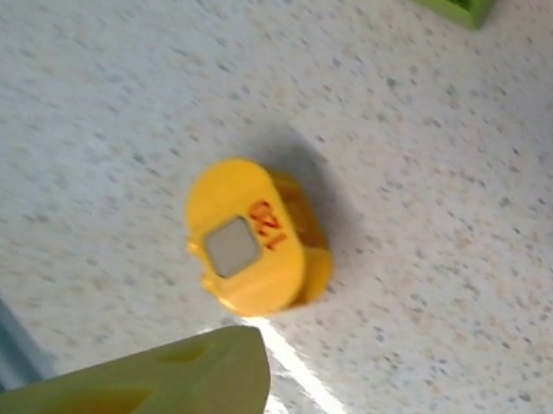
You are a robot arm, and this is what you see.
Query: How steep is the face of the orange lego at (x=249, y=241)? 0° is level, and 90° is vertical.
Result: 1°
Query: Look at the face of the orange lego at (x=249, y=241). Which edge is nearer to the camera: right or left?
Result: right
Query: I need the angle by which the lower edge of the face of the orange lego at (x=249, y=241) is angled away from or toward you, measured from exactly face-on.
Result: toward by 4°
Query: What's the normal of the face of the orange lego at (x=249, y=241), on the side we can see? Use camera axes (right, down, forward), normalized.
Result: x=-0.40, y=-0.11, z=-0.91
